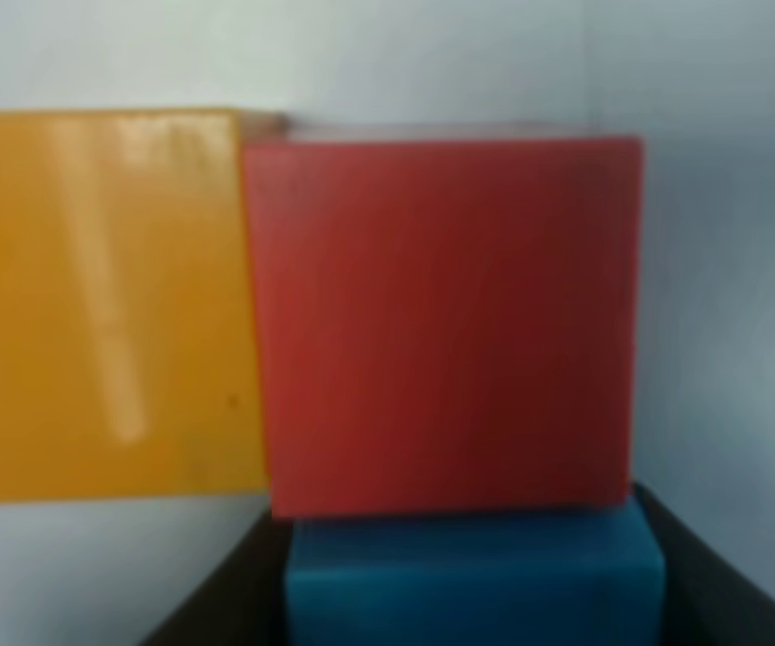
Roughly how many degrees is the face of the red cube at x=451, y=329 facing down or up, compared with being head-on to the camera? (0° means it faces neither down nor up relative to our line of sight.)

16 deg down

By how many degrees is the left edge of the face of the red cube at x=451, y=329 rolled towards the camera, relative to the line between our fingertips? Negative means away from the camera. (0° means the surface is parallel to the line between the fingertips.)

2

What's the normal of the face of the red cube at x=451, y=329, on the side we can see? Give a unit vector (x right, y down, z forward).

x=0.03, y=0.26, z=-0.96

